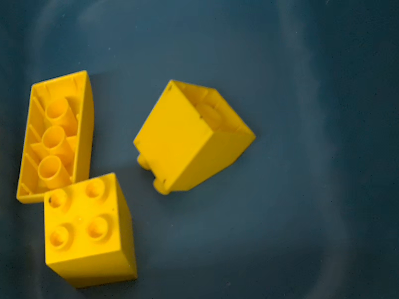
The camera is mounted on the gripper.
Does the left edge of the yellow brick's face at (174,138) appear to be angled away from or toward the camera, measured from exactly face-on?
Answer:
away
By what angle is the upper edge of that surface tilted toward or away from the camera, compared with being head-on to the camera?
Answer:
away by 8°
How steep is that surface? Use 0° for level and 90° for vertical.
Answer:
38°
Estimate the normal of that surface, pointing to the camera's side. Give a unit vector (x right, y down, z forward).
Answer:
(-0.54, -0.10, -0.84)
